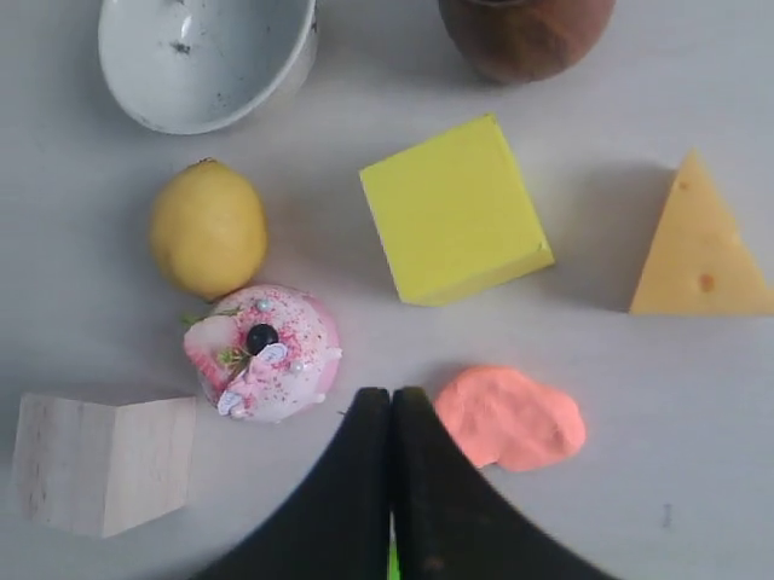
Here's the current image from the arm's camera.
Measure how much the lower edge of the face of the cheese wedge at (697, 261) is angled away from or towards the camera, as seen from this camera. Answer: 7 degrees towards the camera
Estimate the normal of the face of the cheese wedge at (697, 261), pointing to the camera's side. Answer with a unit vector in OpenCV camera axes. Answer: x=-0.34, y=-0.08, z=-0.94
